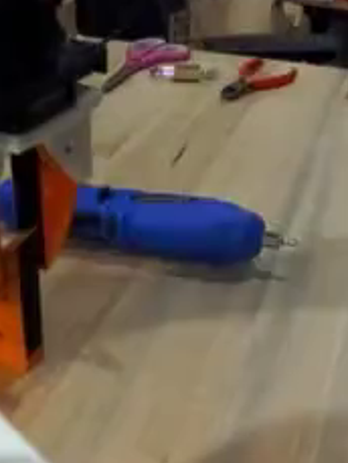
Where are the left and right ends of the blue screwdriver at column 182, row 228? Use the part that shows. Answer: column 73, row 214 and column 294, row 242
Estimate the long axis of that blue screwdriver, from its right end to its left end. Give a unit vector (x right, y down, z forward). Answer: x=-0.98, y=-0.13, z=0.17
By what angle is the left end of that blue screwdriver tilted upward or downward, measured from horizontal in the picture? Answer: Up by 7 degrees
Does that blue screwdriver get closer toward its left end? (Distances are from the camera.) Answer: No
